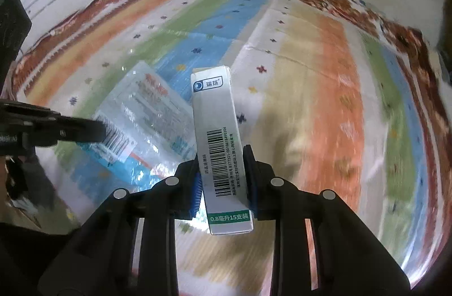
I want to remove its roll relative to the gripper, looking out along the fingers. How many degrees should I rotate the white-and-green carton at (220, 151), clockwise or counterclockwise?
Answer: turn it clockwise by 9 deg
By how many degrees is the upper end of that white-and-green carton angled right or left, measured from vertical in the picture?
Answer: left by 8 deg
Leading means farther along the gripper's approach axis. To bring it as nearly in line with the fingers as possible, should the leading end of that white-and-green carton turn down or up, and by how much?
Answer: turn it down by 60 deg
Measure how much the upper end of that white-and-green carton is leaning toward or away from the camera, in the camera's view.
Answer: away by 1 deg
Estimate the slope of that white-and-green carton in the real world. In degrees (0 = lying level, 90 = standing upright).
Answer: 18 deg
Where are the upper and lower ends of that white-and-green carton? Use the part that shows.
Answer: (209, 67) and (232, 235)
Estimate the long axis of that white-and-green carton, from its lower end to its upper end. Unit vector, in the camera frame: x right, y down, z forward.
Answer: x=-0.13, y=-0.99, z=0.04
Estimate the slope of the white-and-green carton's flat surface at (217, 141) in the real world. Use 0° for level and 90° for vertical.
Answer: 21 deg
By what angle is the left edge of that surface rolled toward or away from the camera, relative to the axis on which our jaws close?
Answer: away by 7 deg
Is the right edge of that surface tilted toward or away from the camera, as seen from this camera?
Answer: toward
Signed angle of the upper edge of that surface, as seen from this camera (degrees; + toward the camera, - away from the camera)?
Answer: -4
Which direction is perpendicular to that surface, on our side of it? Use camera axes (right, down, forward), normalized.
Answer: x=-0.11, y=-0.03, z=-0.99
